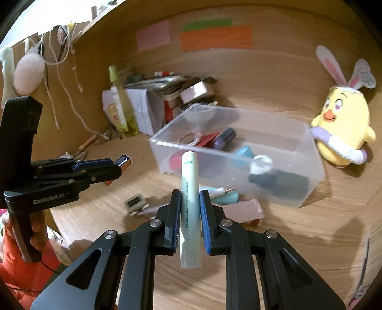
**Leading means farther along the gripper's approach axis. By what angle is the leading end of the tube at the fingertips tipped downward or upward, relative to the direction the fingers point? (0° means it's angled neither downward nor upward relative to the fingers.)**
42° up

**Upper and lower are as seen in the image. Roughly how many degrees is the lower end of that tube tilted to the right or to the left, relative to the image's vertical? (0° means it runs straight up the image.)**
0°

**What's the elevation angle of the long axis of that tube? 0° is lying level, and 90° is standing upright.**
18°

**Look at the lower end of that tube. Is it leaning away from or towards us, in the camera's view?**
towards

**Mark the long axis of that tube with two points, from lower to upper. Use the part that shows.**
190,268 and 190,151

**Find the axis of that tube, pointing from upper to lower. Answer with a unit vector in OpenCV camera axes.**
[0.00, 0.83, -0.56]

